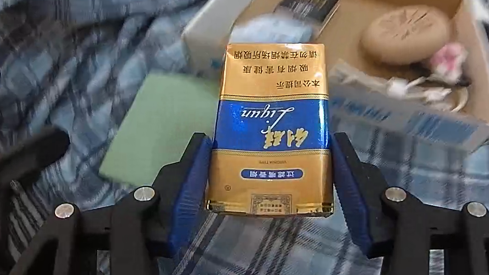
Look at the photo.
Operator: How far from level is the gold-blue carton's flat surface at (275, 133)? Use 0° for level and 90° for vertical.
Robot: 12 degrees
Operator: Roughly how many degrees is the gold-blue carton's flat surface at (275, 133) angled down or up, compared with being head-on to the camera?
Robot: 20 degrees up
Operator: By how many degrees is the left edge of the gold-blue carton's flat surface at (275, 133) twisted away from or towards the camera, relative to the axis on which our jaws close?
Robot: 6 degrees away
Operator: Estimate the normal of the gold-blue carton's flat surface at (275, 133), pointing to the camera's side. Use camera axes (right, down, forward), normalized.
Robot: x=-0.18, y=-0.33, z=-0.93
